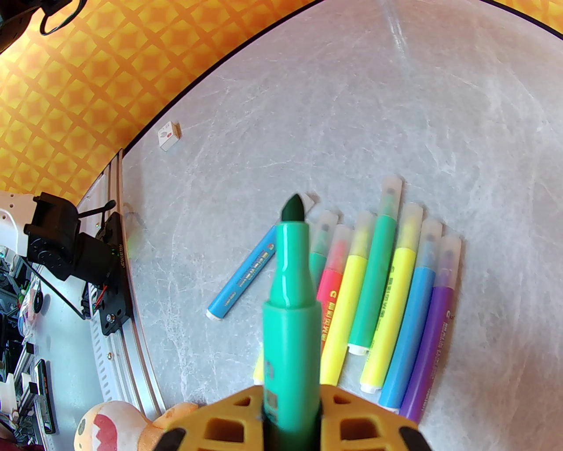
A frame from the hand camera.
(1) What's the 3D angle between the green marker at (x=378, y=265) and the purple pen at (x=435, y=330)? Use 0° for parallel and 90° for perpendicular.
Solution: 2 deg
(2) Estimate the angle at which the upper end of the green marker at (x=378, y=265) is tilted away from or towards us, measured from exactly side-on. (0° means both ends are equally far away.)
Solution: away from us by 21 deg
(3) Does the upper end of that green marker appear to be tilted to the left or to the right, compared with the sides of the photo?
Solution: to the right
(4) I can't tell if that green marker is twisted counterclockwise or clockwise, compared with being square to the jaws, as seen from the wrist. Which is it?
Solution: clockwise
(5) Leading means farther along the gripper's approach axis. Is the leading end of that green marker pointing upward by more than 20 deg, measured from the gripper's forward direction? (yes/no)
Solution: yes
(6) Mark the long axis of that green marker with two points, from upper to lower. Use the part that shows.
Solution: (x=393, y=175) and (x=355, y=354)
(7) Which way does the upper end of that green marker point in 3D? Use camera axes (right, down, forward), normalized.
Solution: (0.30, -0.88, 0.37)
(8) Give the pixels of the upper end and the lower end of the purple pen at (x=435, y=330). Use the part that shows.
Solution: (x=451, y=234) and (x=407, y=421)
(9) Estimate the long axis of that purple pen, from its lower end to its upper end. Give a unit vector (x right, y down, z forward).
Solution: (0.31, -0.89, 0.33)
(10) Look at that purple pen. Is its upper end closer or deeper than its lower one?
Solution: deeper
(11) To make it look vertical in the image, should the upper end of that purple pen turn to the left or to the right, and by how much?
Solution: turn it to the left by 13 deg
